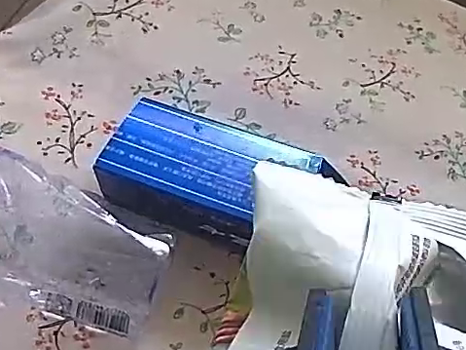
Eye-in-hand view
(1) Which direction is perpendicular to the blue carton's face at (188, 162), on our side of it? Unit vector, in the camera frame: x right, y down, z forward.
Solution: x=0.17, y=-0.58, z=-0.80
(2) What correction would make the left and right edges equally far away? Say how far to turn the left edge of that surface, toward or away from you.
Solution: turn it 8 degrees away from me
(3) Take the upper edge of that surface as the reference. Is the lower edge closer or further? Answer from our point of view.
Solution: closer
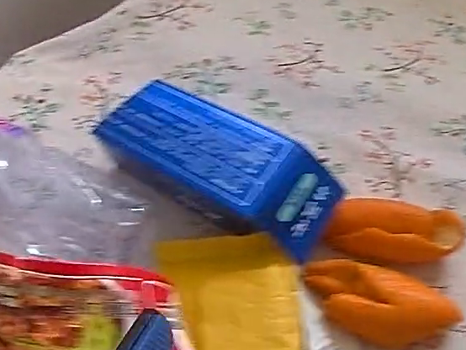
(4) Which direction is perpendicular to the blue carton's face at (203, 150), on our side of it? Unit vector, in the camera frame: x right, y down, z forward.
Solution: x=-0.04, y=-0.58, z=-0.81
